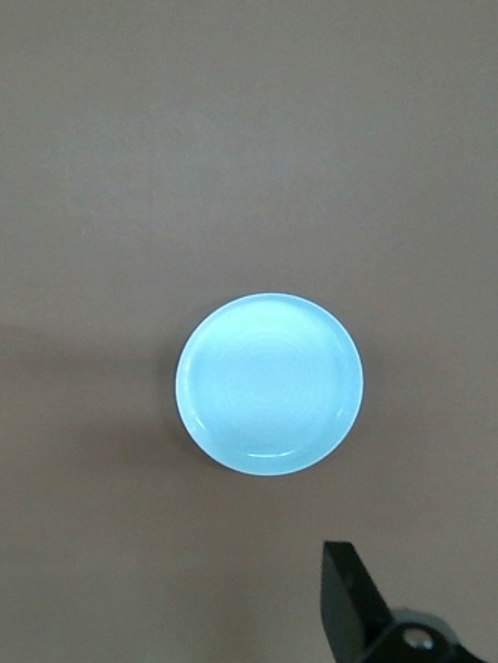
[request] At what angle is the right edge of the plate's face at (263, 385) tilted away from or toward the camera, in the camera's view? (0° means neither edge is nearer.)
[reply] away by 7°
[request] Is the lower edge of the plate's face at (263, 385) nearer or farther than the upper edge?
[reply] farther
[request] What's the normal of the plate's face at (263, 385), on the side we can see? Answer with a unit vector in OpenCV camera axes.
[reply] [0.10, 0.09, -0.99]
